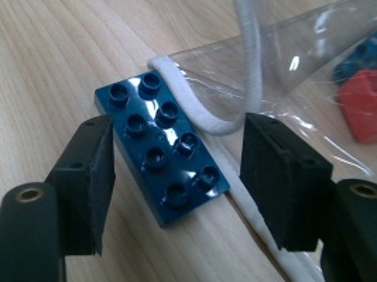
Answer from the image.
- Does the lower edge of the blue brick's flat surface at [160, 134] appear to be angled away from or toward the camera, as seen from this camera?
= toward the camera
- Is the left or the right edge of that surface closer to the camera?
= the left edge
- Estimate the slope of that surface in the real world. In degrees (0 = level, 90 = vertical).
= 2°
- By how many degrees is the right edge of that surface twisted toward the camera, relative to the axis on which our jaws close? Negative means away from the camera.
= -9
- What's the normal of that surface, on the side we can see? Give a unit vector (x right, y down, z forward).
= x=0.26, y=-0.40, z=-0.88
